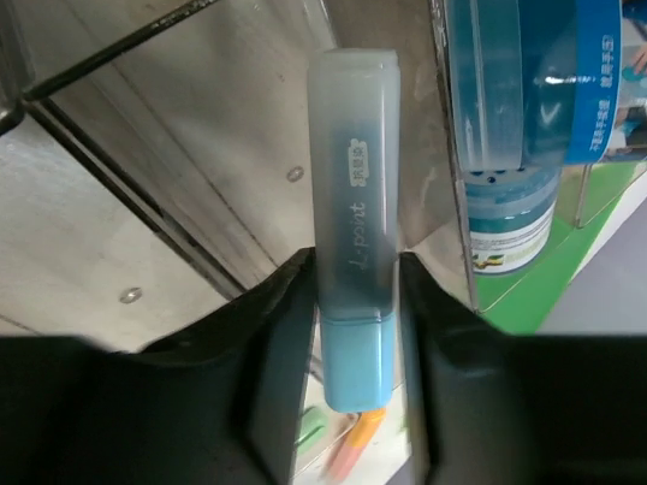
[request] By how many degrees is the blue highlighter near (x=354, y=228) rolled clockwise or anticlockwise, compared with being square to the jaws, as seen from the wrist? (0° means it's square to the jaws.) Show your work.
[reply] Ends: upper (x=355, y=49); lower (x=354, y=413)
Axis, lower to upper (right, down, forward): [-0.03, -0.86, -0.51]
Fingers: [0.07, -0.83, 0.56]
Result: clockwise by 1 degree
